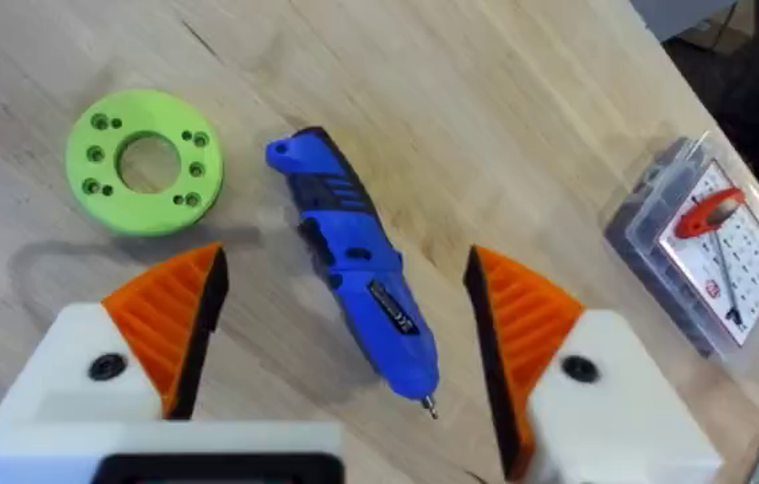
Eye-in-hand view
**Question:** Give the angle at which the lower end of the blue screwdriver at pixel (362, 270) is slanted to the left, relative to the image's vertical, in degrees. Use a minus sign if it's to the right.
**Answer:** -25

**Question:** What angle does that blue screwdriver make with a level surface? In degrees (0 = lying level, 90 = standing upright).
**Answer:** 8°

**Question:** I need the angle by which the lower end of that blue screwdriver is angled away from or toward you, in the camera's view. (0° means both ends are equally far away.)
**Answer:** 6° away from me

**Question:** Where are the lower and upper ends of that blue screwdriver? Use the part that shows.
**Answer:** (431, 418) and (296, 129)

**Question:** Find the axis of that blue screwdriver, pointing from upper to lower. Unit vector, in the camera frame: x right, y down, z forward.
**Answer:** (0.42, 0.91, 0.05)

